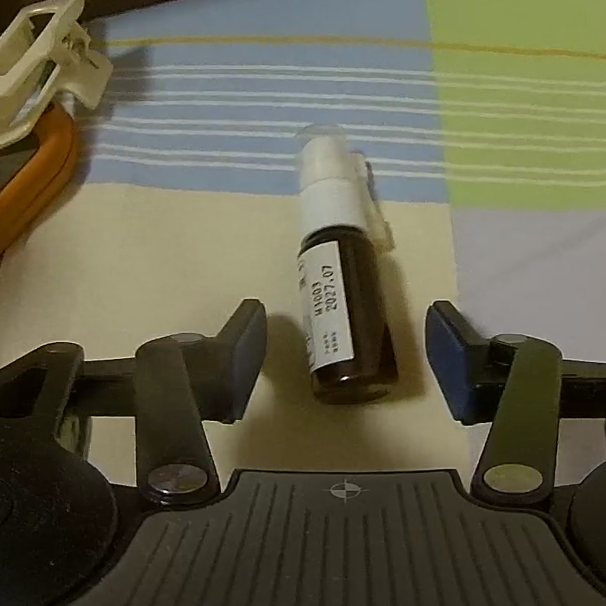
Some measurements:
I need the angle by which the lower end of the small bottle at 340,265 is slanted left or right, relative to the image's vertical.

right by 7°

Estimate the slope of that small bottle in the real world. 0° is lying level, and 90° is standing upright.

8°

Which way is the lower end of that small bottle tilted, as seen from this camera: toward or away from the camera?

toward

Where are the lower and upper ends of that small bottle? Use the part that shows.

358,403 and 323,127

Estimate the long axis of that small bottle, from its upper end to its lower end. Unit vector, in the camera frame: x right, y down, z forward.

(0.07, 0.88, -0.47)

